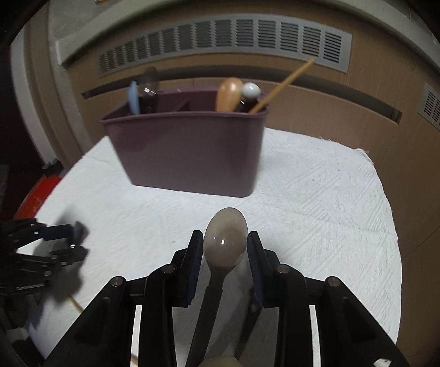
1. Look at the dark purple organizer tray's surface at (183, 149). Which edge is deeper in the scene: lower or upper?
lower
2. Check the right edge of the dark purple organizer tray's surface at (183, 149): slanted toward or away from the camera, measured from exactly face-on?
toward
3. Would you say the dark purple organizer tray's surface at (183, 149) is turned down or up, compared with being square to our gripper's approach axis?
down
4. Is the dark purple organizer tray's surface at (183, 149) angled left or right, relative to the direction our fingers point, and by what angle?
left by 13 degrees
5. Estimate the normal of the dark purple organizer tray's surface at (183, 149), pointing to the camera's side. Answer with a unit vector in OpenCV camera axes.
[-0.21, 0.68, -0.70]
